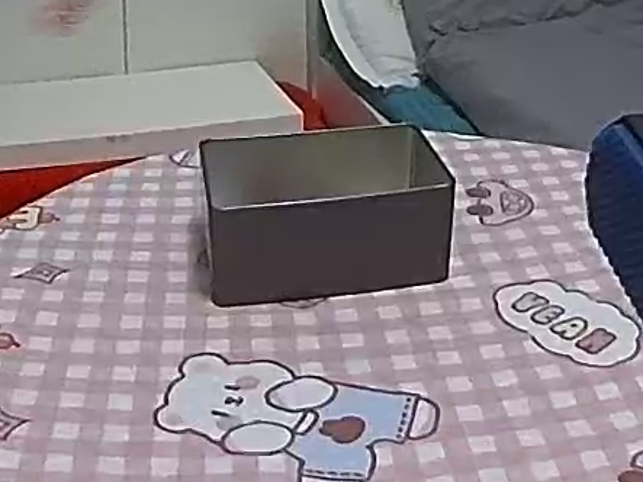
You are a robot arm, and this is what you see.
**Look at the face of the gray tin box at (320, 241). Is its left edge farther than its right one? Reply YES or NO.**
NO

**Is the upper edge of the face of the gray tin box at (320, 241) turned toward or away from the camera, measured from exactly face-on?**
Toward.

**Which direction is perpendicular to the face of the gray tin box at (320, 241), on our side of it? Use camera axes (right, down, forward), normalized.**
(0.20, 0.50, -0.84)

